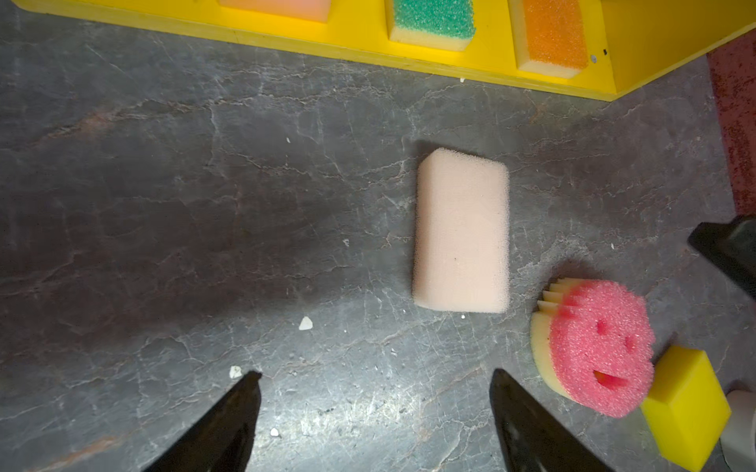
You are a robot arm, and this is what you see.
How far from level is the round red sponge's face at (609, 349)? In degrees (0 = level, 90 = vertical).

1°

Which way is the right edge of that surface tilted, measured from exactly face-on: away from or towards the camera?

away

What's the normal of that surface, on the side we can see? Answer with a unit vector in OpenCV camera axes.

(0.30, -0.11, -0.95)

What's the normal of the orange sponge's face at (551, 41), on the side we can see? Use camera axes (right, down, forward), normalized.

(0.26, -0.05, -0.96)

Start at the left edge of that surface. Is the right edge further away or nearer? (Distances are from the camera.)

further away

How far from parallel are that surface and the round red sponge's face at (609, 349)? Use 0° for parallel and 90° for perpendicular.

4°

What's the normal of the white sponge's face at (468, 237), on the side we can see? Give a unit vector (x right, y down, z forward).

(0.28, -0.10, -0.95)

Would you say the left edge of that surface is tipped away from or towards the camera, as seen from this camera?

towards

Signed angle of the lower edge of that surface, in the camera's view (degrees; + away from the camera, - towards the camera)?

-7

